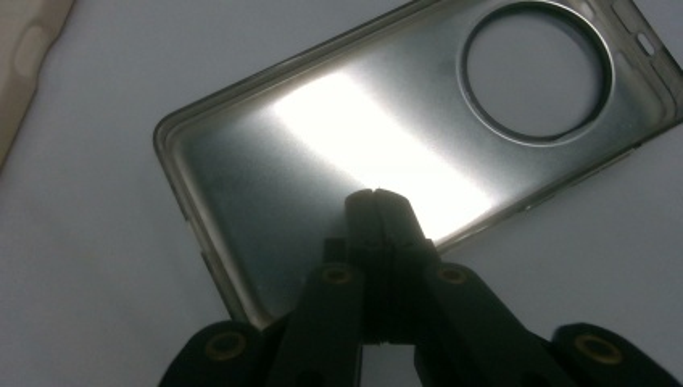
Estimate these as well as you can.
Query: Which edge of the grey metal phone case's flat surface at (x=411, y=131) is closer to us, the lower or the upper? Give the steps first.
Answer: Normal (right, down, forward): (0.02, -0.16, -0.99)
Result: Lower.
